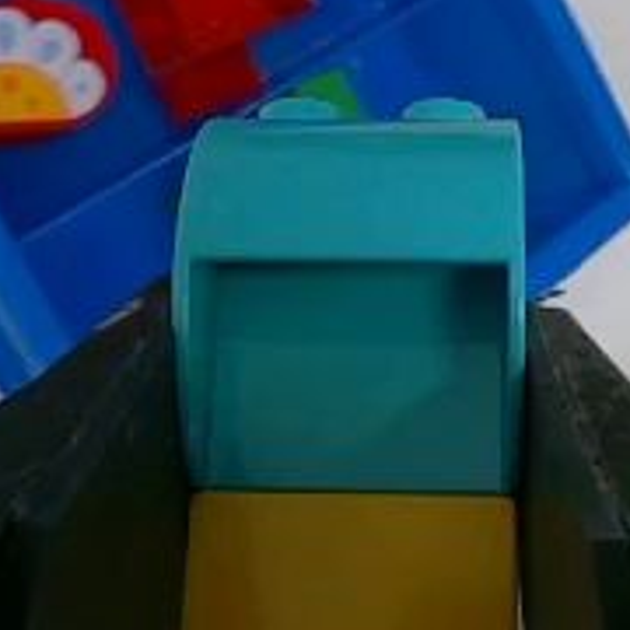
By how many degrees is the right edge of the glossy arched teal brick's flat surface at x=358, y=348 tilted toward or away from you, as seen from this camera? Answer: Toward by 4 deg.
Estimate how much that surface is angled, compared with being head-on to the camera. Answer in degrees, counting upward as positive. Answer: -2
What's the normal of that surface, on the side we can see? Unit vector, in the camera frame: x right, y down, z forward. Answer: [-0.11, 0.01, -0.99]
